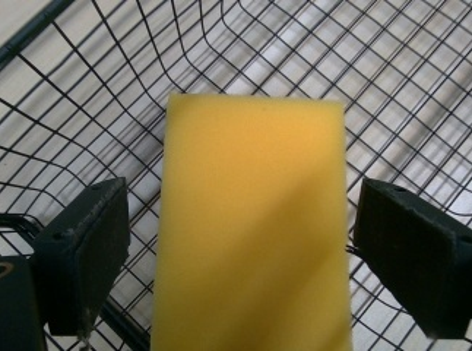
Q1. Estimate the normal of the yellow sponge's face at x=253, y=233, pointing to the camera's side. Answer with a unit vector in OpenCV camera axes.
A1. [0.06, -0.18, -0.98]

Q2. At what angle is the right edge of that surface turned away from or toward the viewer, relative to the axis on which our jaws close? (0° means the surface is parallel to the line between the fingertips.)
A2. 0 degrees

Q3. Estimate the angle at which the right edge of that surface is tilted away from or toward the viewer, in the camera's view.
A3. 6 degrees away from the viewer

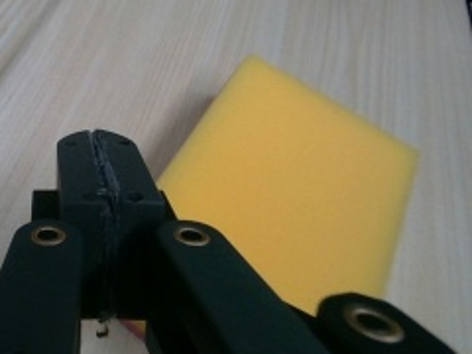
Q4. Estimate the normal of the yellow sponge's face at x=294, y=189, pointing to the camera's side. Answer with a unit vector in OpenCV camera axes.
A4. [0.47, -0.46, -0.75]

